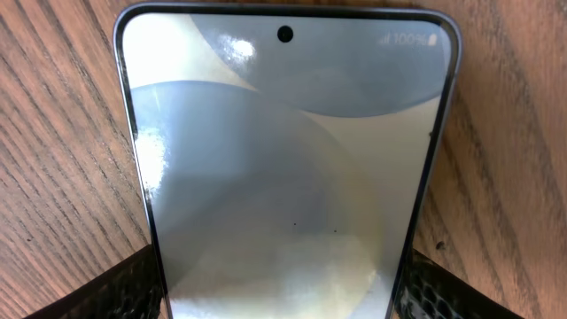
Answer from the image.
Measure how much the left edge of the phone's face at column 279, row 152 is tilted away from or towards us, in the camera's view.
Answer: 3° away from us
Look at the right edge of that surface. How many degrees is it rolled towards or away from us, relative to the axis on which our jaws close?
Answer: 2° towards us
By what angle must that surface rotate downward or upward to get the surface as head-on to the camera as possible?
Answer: Turn it 22° upward
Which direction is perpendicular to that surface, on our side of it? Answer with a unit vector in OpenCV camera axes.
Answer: [-0.04, 0.39, -0.92]
